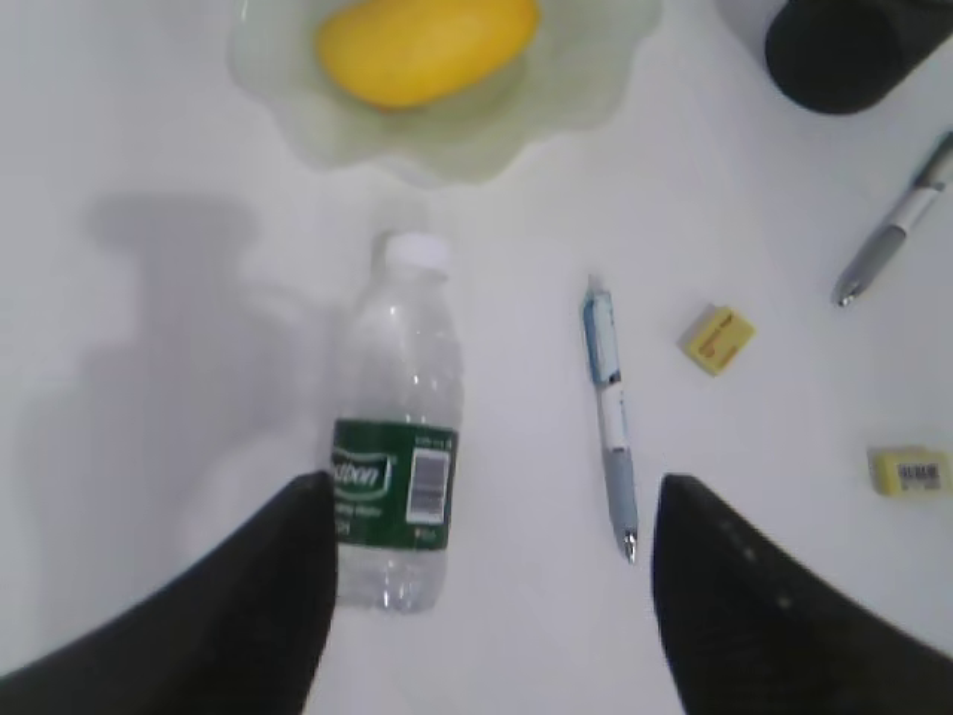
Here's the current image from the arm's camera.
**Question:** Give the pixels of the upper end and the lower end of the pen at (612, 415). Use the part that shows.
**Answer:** (594, 277) and (630, 562)

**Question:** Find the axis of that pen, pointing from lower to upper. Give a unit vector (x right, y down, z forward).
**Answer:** (-0.09, -0.98, 0.17)

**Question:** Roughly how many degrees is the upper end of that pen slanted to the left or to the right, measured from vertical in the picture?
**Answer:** To the left by 7 degrees.

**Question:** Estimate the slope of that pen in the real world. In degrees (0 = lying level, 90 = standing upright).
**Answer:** 0 degrees.

